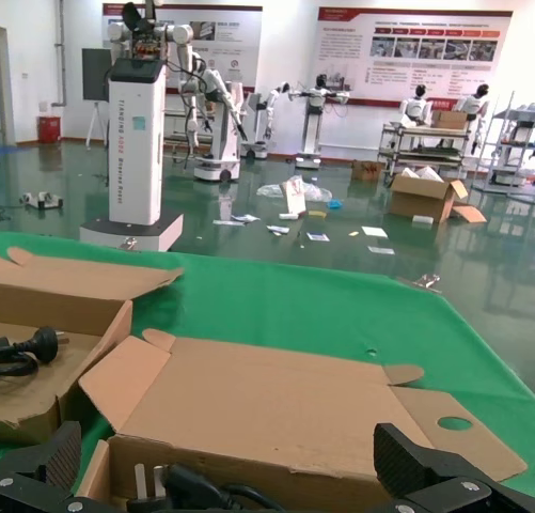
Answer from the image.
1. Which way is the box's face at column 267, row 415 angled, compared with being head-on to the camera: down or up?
Up
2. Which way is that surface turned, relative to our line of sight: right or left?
Right
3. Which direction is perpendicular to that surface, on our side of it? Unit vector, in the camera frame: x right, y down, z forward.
x=0.10, y=-0.99, z=-0.13
